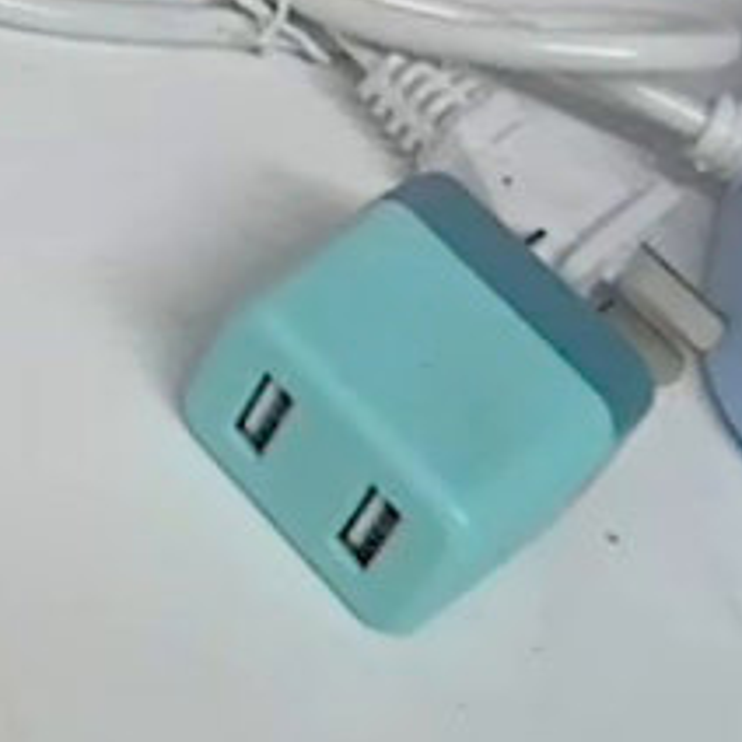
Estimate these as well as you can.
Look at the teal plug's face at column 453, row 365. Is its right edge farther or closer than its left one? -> Farther
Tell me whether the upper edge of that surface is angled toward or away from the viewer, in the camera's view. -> Away
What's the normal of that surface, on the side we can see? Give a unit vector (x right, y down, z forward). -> x=0.41, y=-0.57, z=-0.71
